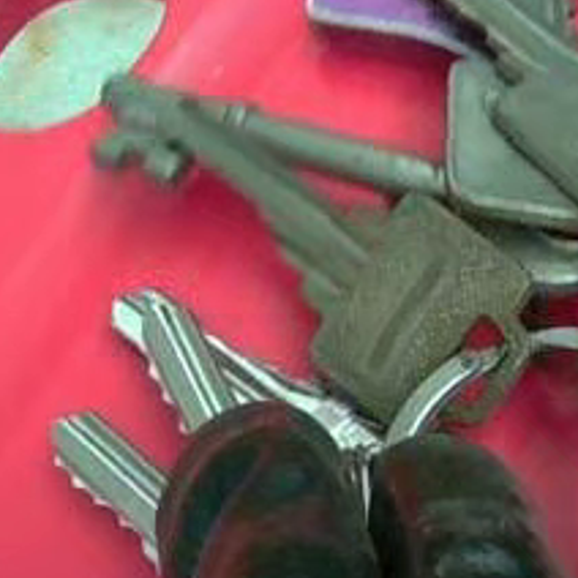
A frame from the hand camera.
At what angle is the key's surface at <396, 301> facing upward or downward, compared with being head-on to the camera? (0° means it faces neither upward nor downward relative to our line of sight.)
22 degrees upward
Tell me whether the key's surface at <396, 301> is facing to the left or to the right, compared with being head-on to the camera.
to the left
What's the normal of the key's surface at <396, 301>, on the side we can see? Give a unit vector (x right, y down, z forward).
[-0.24, -0.39, -0.89]
